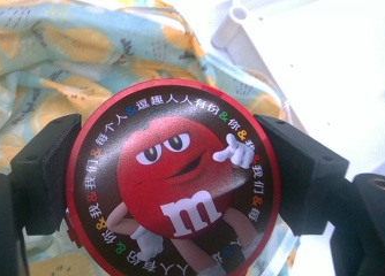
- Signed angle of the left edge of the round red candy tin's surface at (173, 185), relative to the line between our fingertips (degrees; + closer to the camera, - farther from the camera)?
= 2
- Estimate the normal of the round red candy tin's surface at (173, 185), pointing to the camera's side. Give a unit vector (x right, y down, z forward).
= x=0.21, y=-0.10, z=-0.97
